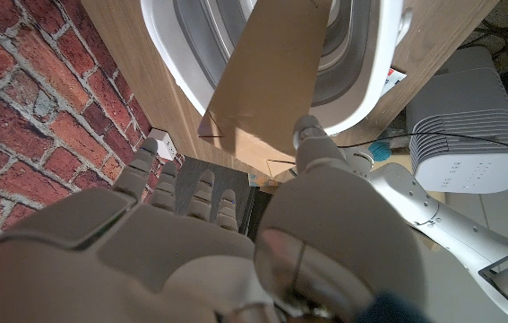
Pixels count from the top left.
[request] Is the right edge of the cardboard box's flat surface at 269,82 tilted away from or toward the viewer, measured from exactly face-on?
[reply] away
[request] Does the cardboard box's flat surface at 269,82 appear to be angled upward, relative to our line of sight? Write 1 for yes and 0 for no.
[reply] 1
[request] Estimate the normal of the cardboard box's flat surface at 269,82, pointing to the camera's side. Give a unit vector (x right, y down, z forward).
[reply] [0.44, -0.29, -0.85]
